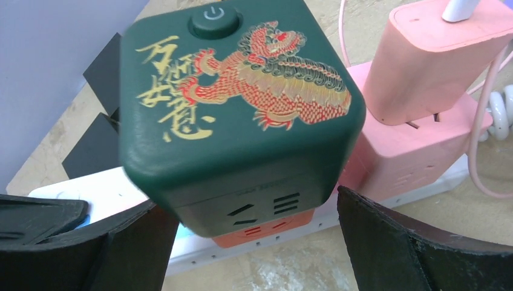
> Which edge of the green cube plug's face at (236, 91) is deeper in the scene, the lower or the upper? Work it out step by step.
Normal (right, down, forward): (-0.05, -0.42, -0.91)
Result: The upper edge
